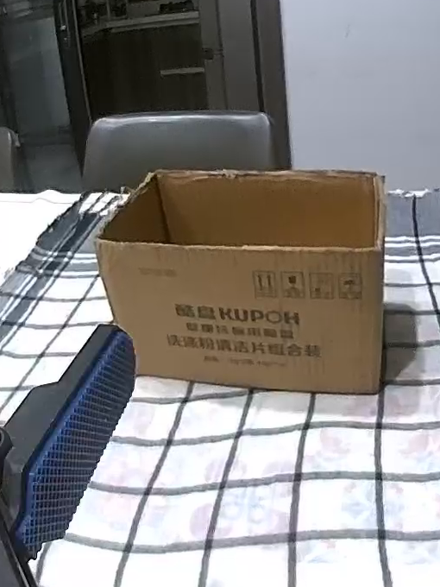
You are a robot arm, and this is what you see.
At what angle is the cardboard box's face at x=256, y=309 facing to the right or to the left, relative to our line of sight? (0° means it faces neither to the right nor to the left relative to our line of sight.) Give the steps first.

Normal (right, down, forward): (-0.27, 0.59, -0.76)
Result: Left by 16°.

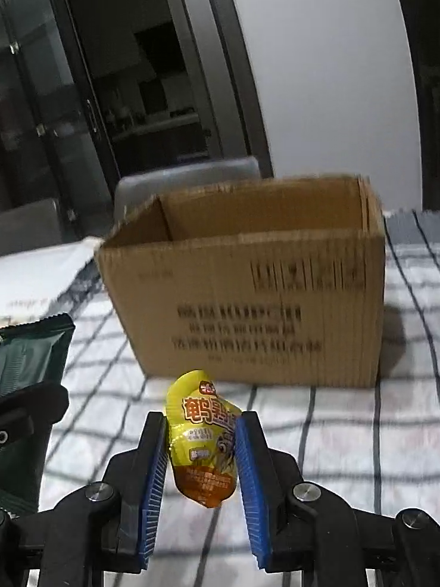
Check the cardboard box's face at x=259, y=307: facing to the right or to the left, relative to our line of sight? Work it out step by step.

Normal (right, down, forward): (-0.27, 0.57, -0.78)
Result: Left.

